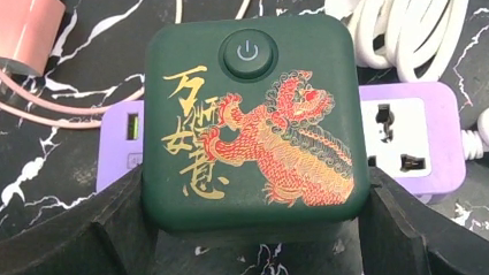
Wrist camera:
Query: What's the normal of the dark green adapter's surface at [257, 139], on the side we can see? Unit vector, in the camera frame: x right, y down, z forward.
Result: (-0.09, -0.28, -0.96)
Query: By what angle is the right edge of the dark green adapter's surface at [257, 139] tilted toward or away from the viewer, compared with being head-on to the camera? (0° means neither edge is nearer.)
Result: Toward the viewer by 4°.
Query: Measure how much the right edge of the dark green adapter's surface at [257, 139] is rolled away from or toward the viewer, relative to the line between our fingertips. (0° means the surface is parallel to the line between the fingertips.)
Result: Toward the viewer by 1°.
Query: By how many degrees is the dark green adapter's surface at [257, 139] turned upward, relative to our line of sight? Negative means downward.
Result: 16
